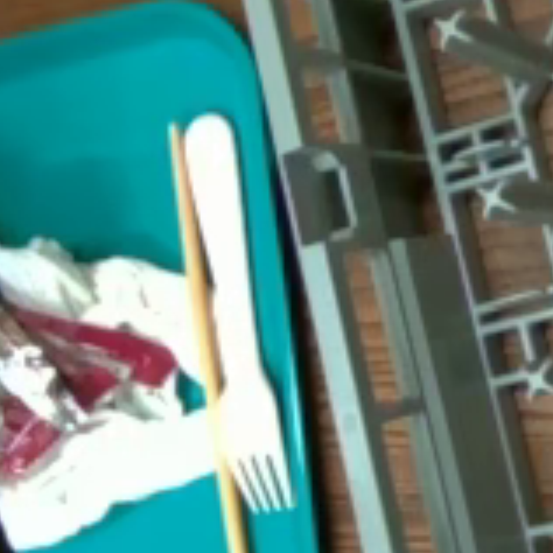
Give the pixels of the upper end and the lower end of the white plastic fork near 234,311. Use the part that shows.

206,116 and 263,514

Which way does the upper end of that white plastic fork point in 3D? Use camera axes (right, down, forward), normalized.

x=-0.16, y=-0.98, z=0.09

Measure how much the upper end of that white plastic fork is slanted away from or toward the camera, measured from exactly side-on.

away by 4°

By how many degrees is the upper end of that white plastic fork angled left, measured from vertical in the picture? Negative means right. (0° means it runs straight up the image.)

8

